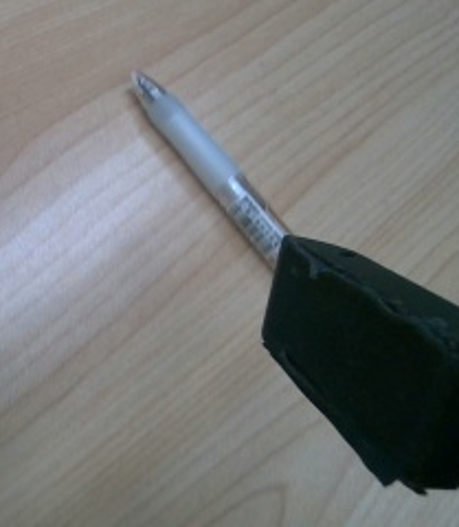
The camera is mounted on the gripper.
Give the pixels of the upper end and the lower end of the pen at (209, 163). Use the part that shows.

(132, 73) and (287, 257)

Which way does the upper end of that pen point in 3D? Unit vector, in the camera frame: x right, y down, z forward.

[-0.59, -0.81, 0.09]

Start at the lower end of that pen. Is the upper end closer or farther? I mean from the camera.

farther

